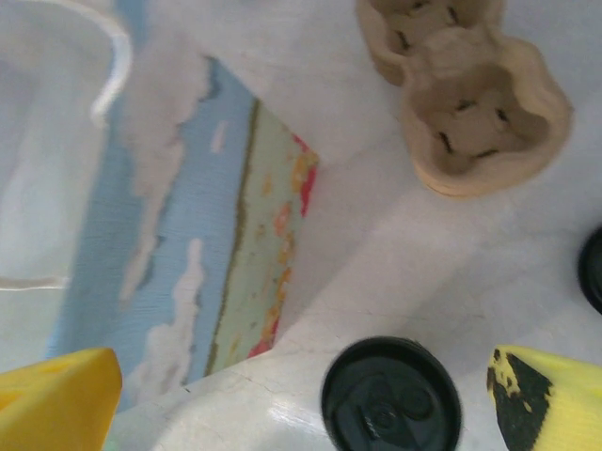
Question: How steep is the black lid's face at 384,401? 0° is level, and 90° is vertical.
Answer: 3 deg

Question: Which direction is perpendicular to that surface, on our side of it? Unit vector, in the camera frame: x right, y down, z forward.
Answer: [-0.32, -0.17, -0.93]

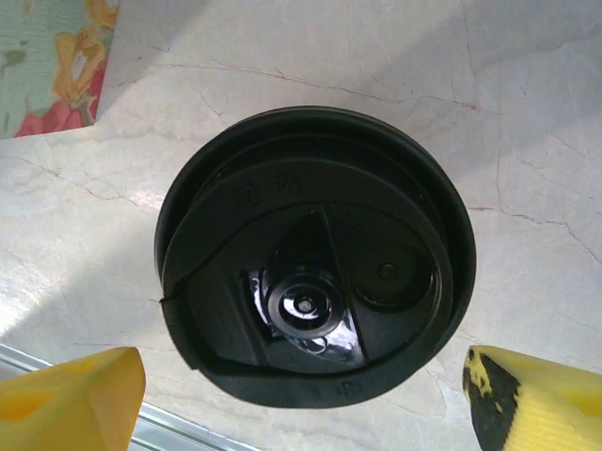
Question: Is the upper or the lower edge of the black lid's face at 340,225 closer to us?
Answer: Upper

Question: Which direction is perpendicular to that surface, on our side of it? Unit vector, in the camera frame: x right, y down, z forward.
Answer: [-0.08, 0.31, -0.95]

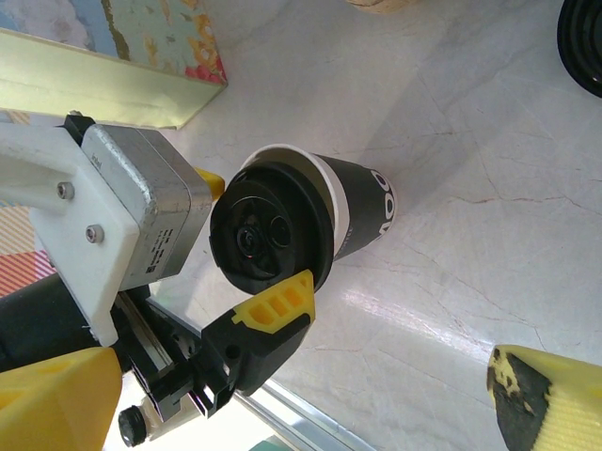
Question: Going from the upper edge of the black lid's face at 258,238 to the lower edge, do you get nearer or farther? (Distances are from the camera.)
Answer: Farther

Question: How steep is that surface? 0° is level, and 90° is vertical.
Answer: 8 deg

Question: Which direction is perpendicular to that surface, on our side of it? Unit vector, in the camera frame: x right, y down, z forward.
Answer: [-0.55, 0.19, -0.81]

